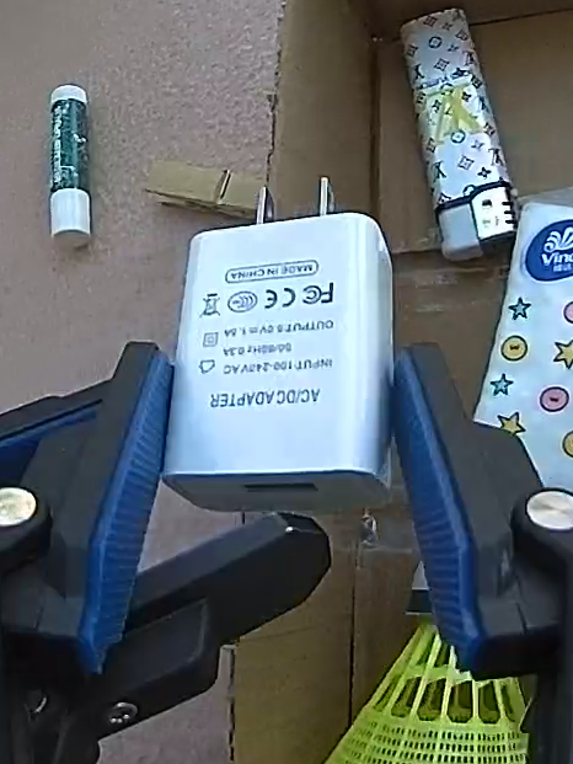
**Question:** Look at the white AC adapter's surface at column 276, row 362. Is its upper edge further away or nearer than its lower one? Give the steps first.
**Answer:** Normal (right, down, forward): x=-0.27, y=-0.28, z=-0.92
Result: Further away.

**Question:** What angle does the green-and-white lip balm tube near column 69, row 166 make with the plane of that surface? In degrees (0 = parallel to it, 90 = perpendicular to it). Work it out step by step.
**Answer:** Ends: upper column 68, row 85; lower column 71, row 246
Axis, lower to upper (right, down, forward): x=-0.16, y=-0.96, z=0.24
Other normal: x=-0.27, y=-0.28, z=-0.92
Result: 5 degrees.

